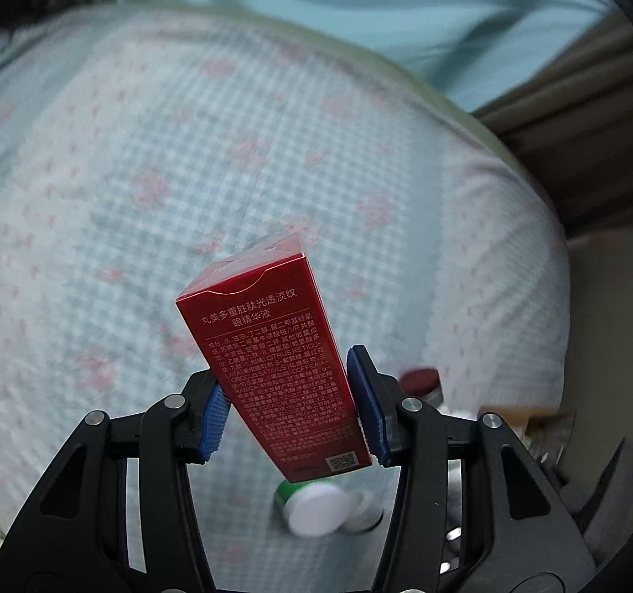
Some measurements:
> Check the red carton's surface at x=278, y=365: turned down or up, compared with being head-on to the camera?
down
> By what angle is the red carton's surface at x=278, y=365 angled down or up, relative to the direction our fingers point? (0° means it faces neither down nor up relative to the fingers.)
1 degree down
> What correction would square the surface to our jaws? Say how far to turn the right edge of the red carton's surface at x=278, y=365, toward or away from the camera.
0 degrees
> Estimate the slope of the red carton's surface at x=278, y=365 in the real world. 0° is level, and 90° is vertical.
30 degrees
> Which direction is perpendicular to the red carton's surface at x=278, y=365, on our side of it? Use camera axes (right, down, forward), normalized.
[0.09, 0.31, -0.95]
